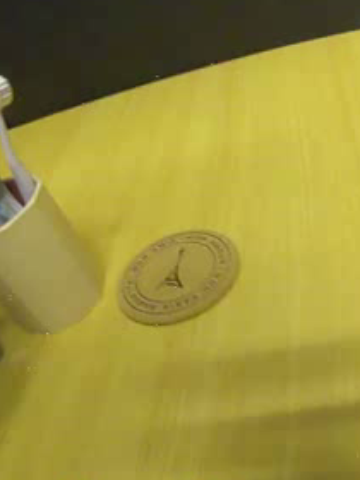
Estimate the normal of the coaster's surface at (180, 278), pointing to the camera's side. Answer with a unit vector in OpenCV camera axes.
[-0.38, -0.71, -0.60]

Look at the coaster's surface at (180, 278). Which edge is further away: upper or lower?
Upper.

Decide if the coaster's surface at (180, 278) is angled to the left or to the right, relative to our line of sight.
Left.

